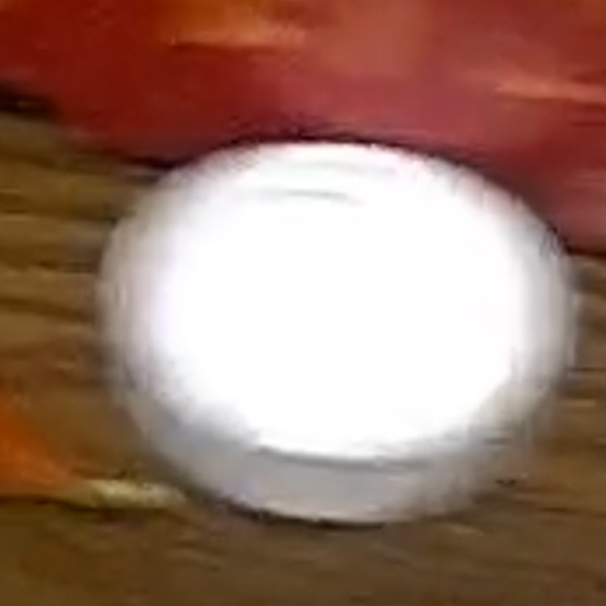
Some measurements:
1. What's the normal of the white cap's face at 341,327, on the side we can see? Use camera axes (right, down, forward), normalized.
(0.02, -0.58, -0.81)
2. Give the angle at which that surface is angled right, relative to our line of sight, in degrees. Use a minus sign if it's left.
2
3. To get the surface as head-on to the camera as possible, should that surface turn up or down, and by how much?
turn it down by 35°
